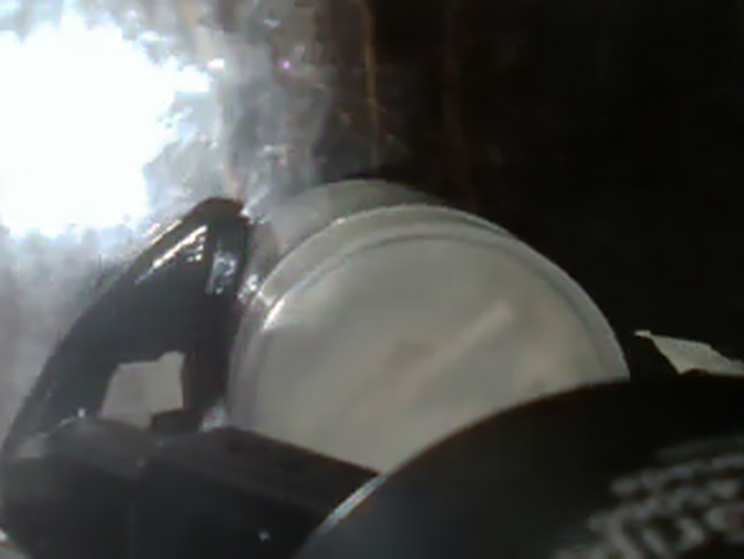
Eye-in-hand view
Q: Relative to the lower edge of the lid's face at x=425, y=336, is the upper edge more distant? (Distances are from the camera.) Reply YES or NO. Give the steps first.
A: Normal (right, down, forward): x=0.14, y=0.35, z=-0.93
Result: NO
